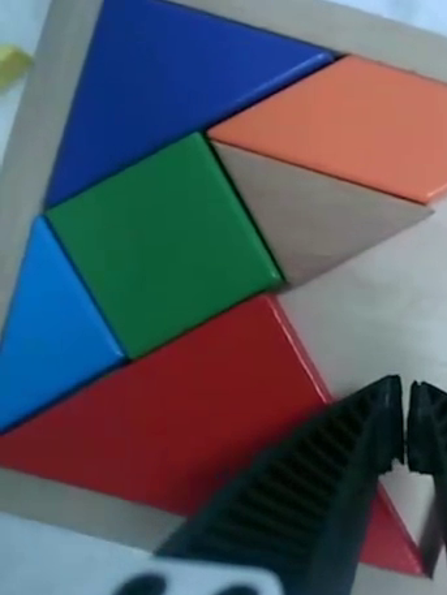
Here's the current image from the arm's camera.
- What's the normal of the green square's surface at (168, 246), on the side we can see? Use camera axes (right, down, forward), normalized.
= x=-0.26, y=-0.01, z=-0.97
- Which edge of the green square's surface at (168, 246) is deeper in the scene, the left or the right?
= left
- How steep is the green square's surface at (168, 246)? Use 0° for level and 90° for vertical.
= 2 deg
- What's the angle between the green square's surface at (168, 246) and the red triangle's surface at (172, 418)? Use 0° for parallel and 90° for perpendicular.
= 1 deg
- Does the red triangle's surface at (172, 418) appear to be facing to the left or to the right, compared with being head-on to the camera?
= left
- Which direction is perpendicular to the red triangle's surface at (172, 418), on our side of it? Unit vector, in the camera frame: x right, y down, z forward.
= x=-0.26, y=0.00, z=-0.96
